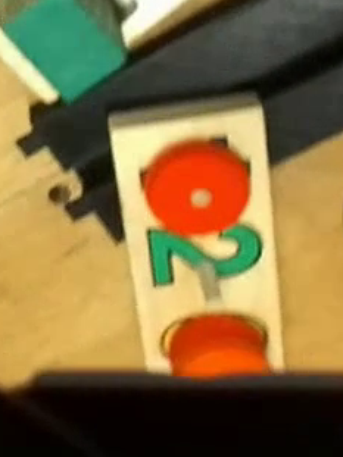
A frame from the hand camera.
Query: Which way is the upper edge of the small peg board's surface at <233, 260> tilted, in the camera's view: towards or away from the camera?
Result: Towards.
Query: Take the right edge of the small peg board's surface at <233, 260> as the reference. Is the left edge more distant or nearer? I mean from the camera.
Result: Nearer.
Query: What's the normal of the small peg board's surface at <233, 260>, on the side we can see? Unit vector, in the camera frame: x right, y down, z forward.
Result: x=0.16, y=0.60, z=-0.78
